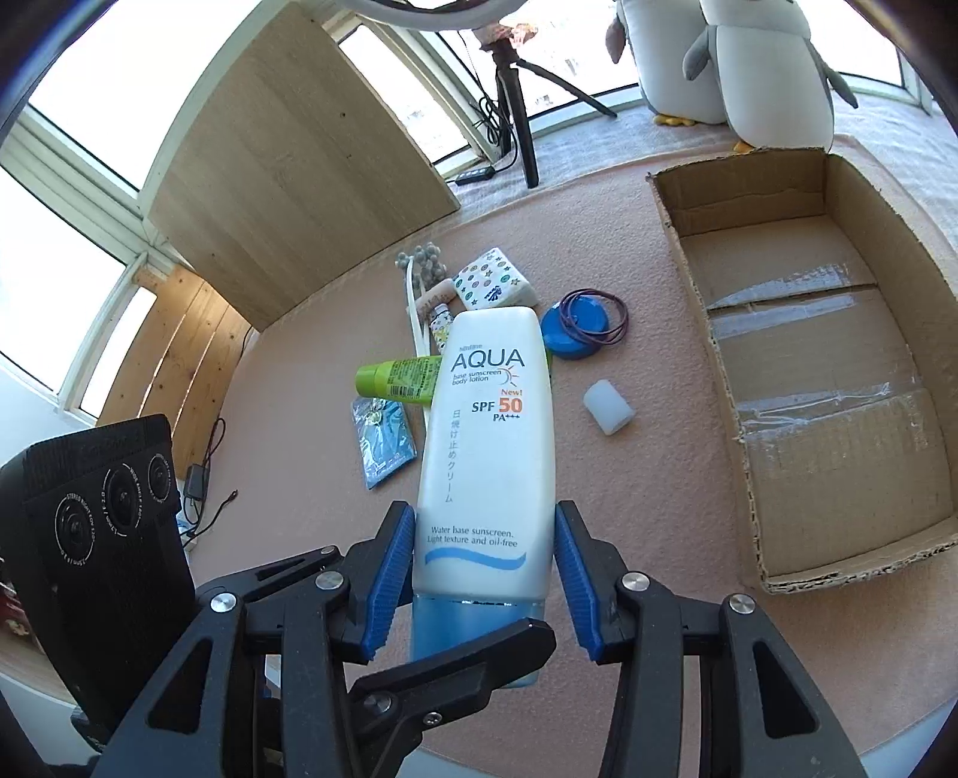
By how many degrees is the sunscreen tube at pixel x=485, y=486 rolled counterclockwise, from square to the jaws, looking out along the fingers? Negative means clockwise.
-5
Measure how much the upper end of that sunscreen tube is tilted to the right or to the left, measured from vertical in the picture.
right by 4 degrees
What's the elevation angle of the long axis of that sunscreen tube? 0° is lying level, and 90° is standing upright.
1 degree
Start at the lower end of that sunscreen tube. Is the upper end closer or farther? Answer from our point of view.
farther
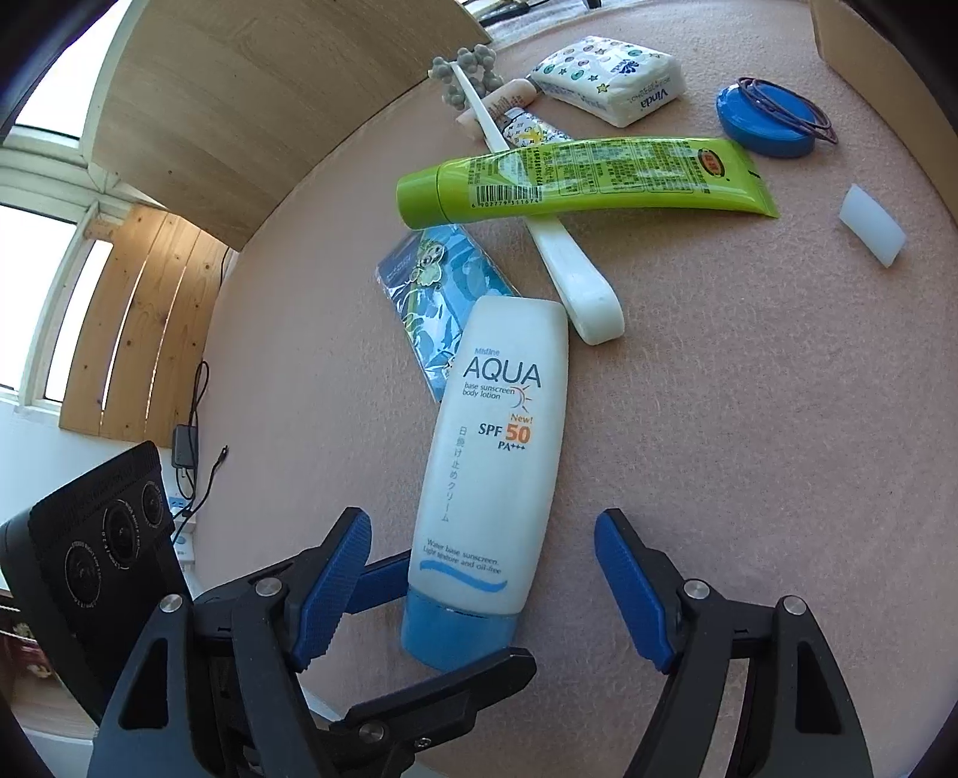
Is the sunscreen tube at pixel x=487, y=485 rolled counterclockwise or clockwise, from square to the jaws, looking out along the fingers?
CW
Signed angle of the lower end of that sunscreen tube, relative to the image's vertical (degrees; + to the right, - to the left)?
-11
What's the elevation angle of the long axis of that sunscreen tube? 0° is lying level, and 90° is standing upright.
3 degrees
